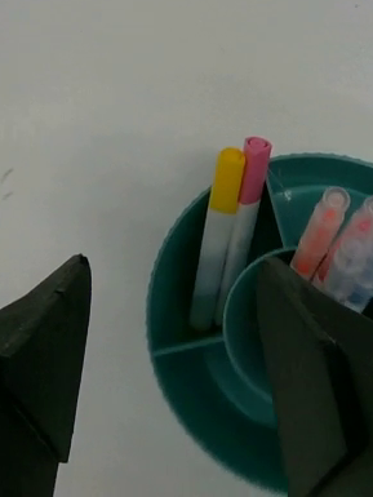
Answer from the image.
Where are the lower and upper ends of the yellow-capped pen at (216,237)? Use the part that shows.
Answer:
(198,330) and (234,147)
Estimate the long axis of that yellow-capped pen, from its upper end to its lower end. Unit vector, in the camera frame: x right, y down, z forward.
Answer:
[-0.12, 0.76, 0.64]
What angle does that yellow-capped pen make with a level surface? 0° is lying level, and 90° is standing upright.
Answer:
38°
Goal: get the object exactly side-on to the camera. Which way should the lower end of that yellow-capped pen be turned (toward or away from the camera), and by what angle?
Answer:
turn it 39° toward the camera
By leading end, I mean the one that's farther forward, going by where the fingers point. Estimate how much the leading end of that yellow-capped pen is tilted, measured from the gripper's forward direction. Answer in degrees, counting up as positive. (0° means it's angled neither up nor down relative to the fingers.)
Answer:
75
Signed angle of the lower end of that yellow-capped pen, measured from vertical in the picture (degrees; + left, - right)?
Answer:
11
